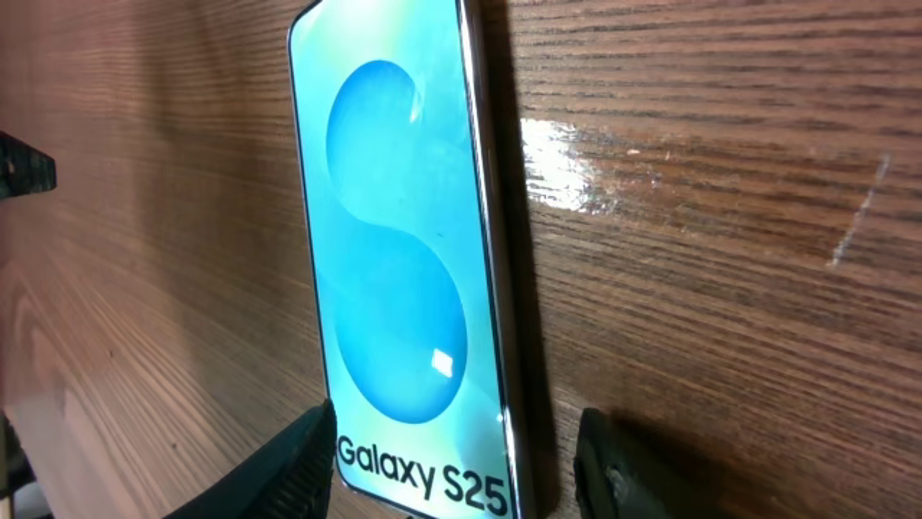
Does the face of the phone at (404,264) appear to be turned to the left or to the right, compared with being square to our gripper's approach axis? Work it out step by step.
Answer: Normal (right, down, forward): (-0.59, 0.09, -0.80)
Fingers: (0.00, -0.42, 0.91)
Result: left
